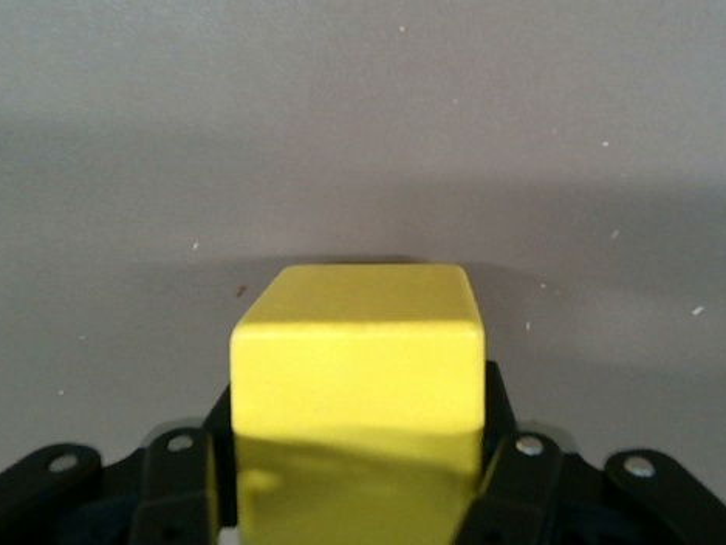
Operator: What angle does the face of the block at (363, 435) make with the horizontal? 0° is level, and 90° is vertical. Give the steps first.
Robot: Normal (right, down, forward): [-0.09, 0.22, -0.97]
Up: [-0.11, 0.30, -0.95]
Result: 5 degrees
